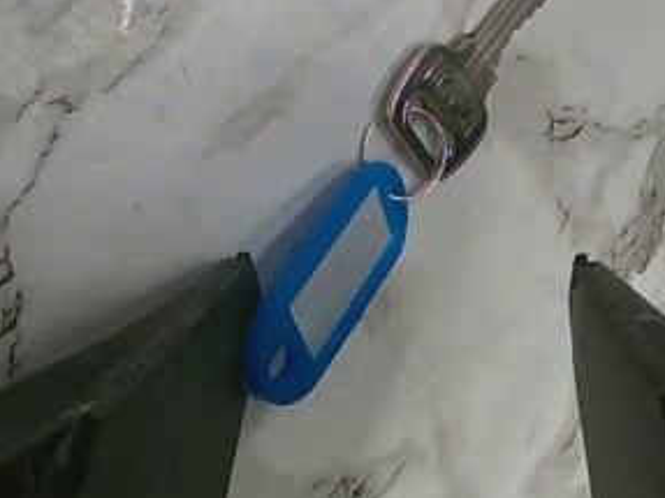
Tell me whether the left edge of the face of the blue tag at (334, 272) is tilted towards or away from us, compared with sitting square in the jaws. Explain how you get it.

Normal (right, down, forward): [0.56, 0.20, -0.81]
Line between the fingertips: [0.99, 0.00, -0.13]
Result: Towards us

